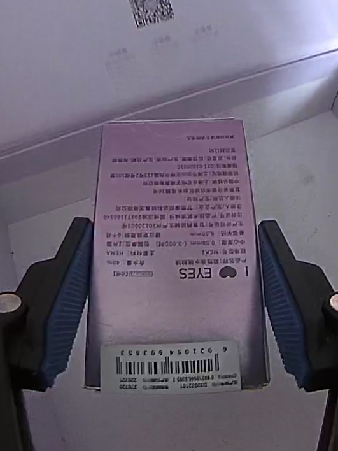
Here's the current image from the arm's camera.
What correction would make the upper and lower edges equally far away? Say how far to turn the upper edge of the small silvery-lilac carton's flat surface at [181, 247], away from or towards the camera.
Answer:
turn it 18° towards the camera
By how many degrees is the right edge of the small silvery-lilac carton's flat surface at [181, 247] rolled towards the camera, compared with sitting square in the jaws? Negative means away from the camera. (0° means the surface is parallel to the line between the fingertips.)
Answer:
1
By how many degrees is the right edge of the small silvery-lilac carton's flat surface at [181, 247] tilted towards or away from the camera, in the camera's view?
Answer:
1° away
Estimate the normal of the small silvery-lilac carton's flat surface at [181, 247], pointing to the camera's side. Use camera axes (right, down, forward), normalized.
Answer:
(0.00, -0.36, -0.93)
